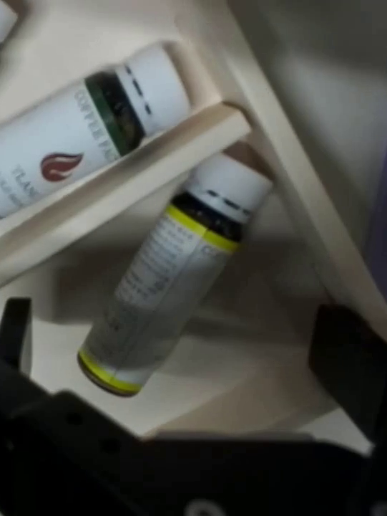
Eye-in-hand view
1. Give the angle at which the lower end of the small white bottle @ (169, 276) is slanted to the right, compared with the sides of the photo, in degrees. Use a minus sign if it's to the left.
-31
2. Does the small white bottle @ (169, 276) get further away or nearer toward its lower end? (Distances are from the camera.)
further away
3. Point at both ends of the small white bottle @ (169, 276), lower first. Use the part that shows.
(102, 387) and (239, 162)
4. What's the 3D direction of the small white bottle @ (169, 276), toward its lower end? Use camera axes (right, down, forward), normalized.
x=-0.50, y=0.83, z=0.22
